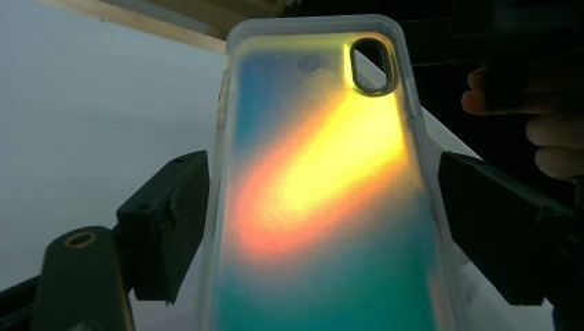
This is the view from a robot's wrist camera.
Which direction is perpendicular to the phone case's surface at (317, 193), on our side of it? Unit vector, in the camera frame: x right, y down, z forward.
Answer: [-0.04, -0.41, -0.91]
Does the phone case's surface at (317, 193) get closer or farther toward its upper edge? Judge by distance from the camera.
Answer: farther
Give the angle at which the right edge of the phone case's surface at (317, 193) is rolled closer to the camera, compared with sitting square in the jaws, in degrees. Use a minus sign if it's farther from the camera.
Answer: 2
